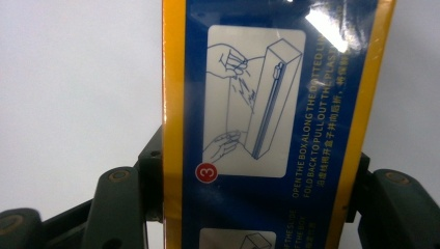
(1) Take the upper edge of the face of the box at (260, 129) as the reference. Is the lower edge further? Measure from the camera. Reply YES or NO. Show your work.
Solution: Normal (right, down, forward): (-0.02, 0.24, -0.97)
Result: YES
